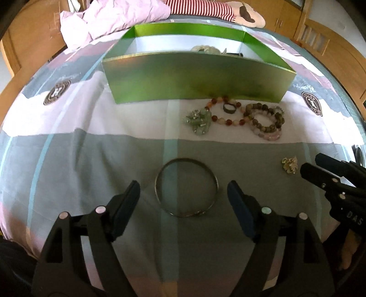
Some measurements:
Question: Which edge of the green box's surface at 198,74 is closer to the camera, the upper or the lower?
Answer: the upper edge

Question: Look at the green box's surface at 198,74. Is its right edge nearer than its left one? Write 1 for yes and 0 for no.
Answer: 0

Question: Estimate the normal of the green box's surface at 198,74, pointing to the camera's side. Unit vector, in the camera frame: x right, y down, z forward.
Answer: [0.10, 0.88, -0.46]

